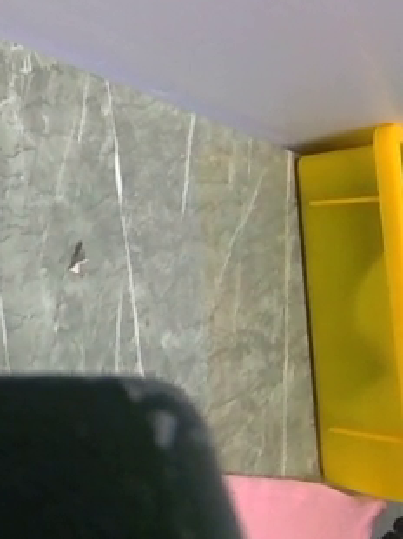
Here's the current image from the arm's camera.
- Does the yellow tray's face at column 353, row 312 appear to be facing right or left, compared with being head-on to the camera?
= Left
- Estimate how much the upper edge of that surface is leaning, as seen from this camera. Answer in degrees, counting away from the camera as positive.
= 0
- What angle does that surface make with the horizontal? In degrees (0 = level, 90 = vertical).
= 76°
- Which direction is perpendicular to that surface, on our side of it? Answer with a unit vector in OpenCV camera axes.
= x=-0.62, y=-0.03, z=-0.79
